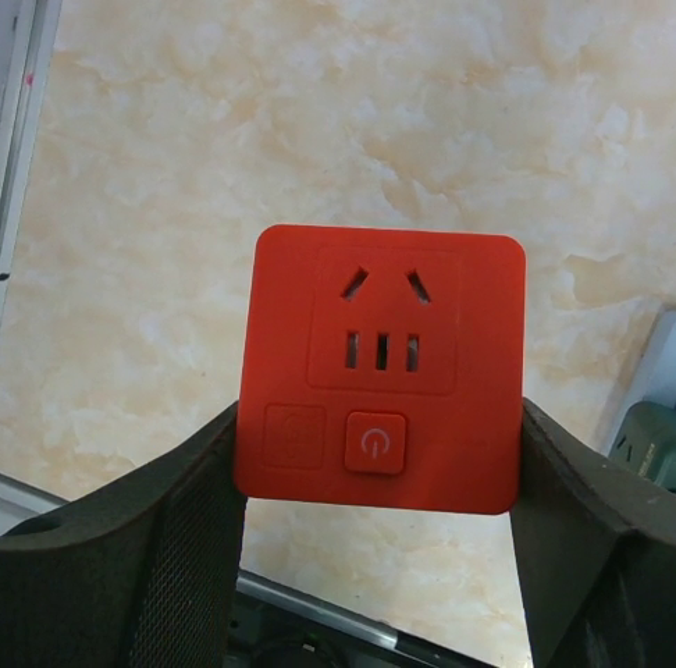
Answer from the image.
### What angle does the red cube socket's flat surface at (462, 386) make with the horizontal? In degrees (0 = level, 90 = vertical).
23°

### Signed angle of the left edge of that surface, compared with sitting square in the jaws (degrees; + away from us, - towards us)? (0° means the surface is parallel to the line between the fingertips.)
2

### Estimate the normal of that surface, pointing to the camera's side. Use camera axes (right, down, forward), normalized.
(-0.10, -0.18, -0.98)

